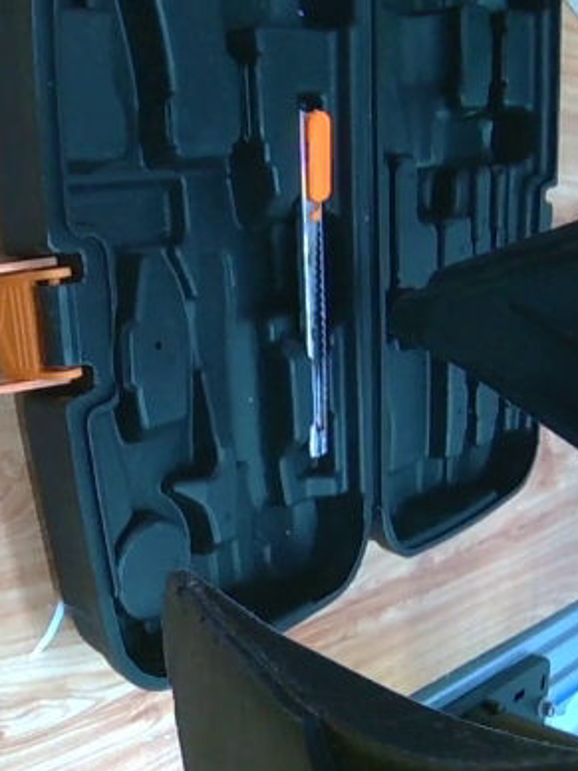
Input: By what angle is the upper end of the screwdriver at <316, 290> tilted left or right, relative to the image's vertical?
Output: Left by 2°
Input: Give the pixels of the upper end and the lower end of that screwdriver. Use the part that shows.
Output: <310, 107> and <321, 460>
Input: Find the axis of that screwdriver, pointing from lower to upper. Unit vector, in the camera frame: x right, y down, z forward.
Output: (-0.06, -0.97, -0.24)
